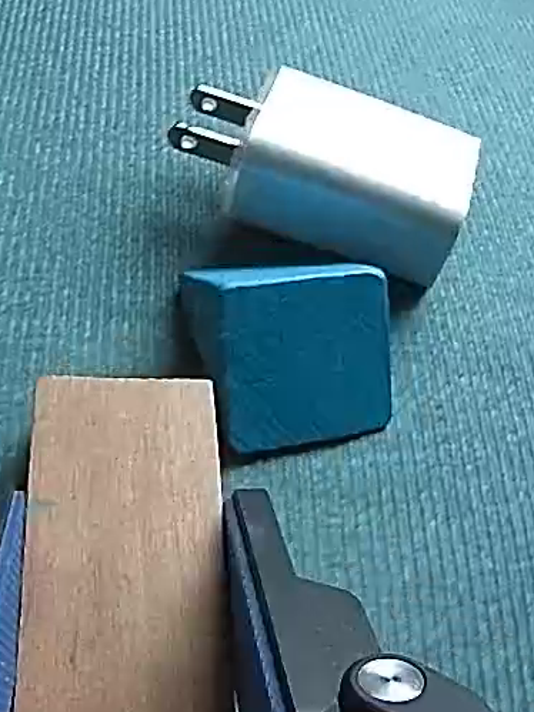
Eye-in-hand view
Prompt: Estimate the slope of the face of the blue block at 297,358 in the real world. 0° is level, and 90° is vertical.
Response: 42°

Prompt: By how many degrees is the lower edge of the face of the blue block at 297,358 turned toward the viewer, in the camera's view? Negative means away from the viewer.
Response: -7

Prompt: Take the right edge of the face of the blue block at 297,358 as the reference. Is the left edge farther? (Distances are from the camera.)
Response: no

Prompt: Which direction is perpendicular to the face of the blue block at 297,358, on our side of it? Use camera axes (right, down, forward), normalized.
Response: [0.33, 0.11, -0.94]

